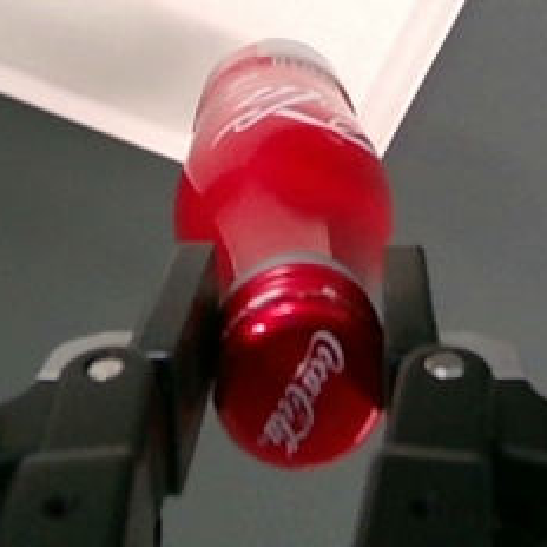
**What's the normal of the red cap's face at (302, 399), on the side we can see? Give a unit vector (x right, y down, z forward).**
[-0.09, 0.38, -0.92]

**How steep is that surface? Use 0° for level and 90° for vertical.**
14 degrees

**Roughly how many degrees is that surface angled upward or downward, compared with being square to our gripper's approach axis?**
Up by 3 degrees

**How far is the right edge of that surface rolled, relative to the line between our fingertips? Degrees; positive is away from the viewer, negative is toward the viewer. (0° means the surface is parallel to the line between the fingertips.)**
0

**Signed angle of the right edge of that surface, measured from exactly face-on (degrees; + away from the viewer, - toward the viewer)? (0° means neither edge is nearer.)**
-4

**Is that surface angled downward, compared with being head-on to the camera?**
Yes

